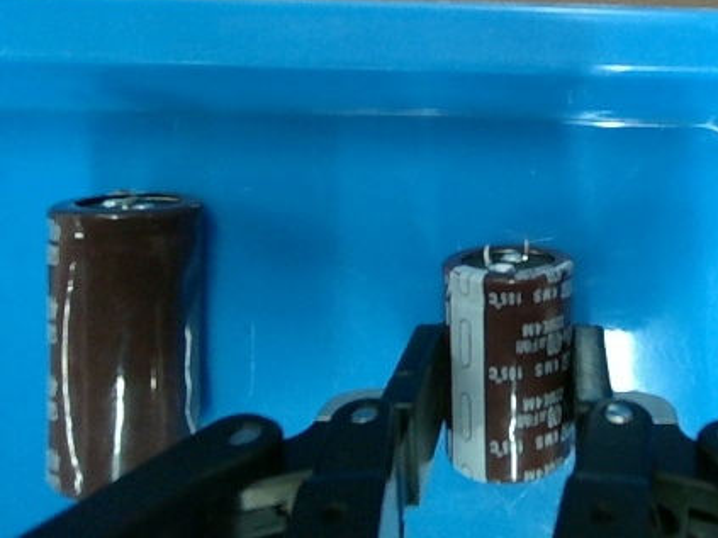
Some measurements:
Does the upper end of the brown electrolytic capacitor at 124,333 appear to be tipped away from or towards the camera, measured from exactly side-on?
towards

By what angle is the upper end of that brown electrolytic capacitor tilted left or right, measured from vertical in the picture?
1° right

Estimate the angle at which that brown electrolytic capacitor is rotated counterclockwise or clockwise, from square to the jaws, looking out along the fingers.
3° clockwise

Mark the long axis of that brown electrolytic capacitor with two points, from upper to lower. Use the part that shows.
125,192 and 123,487

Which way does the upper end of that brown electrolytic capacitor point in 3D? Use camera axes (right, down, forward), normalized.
[0.00, -0.97, -0.23]

